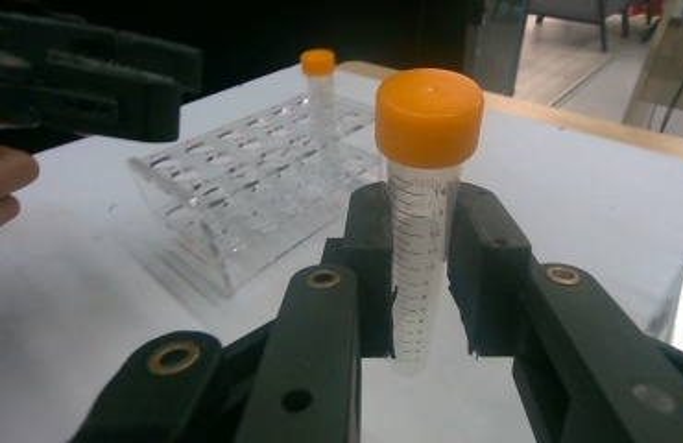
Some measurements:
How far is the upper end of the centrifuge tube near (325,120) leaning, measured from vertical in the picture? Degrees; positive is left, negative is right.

7

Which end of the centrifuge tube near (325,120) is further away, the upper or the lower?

the lower end

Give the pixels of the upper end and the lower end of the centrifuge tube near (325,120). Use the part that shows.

(316,50) and (334,185)

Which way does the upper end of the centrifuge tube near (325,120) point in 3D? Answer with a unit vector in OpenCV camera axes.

x=-0.10, y=-0.80, z=-0.59

